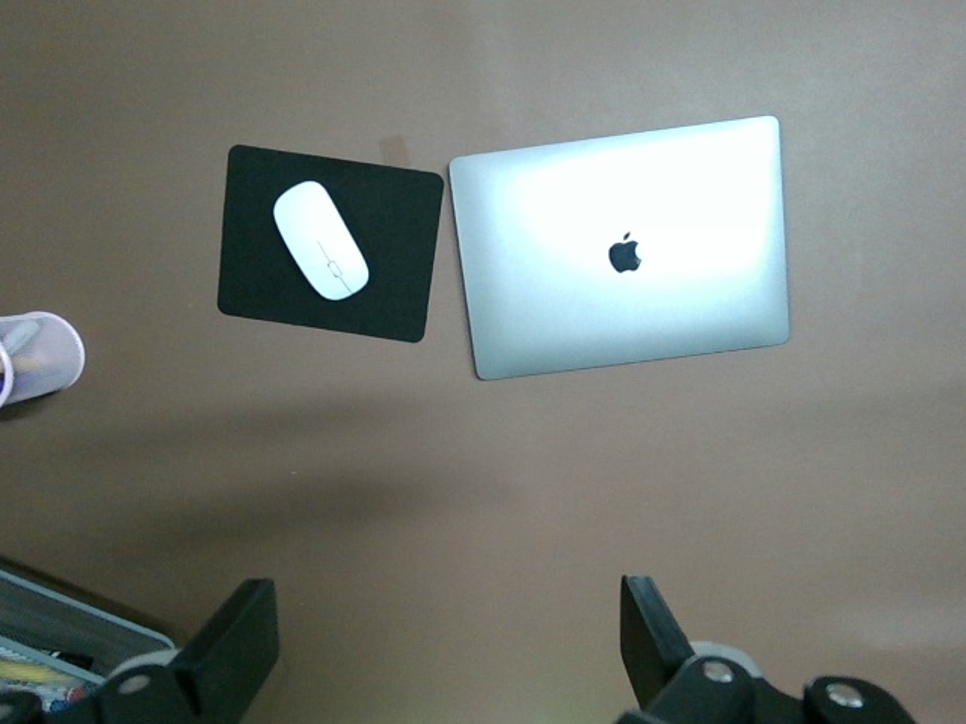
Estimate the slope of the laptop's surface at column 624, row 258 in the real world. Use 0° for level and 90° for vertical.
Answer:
0 degrees
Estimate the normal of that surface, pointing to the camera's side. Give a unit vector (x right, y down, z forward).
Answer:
(-0.03, 0.15, -0.99)
